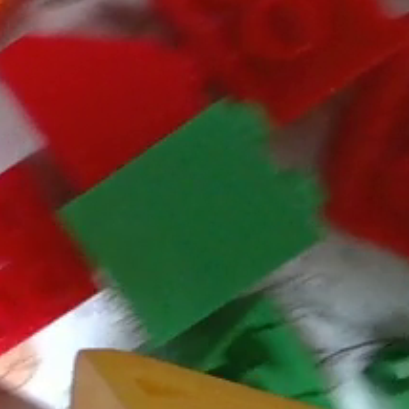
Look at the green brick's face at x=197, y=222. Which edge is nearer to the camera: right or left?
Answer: The left edge.
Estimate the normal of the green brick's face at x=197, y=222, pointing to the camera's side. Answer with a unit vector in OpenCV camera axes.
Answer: (0.22, 0.08, -0.97)
